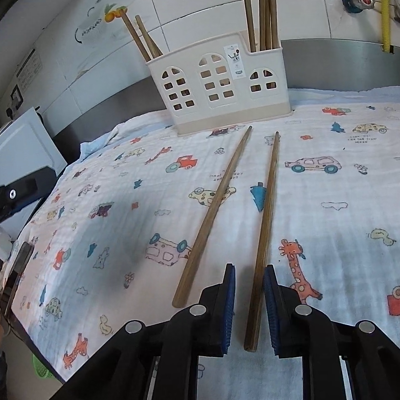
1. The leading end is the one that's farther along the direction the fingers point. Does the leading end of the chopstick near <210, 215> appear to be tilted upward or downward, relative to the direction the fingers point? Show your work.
Ends: upper <250, 125>; lower <176, 307>
Axis, lower to upper (right, down, forward): [0.35, -0.73, 0.59]
Fingers: [0.22, -0.17, 0.96]
Result: Up
